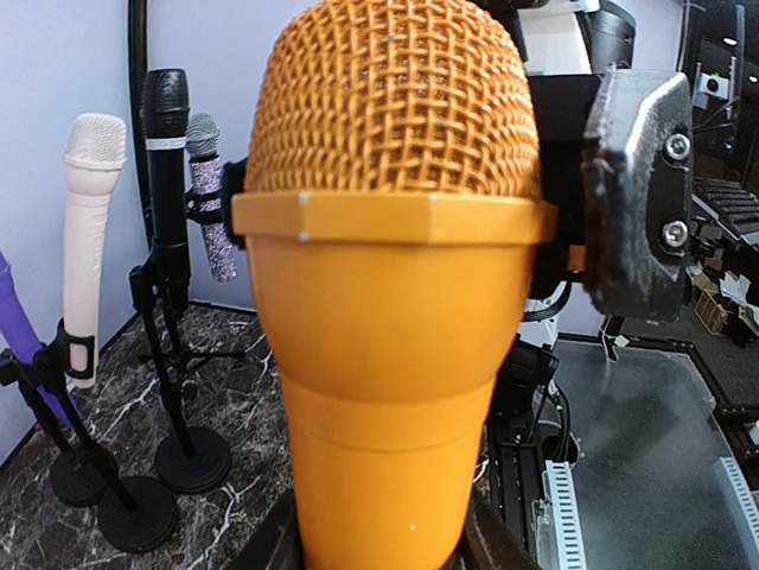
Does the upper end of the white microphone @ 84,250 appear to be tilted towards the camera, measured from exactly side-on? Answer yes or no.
Yes
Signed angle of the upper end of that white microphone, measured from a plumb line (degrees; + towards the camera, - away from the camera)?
6
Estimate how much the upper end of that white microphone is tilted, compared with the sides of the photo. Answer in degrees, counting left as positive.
-4
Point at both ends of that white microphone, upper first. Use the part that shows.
102,113 and 85,388
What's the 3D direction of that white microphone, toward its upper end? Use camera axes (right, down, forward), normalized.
[0.35, -0.87, -0.35]
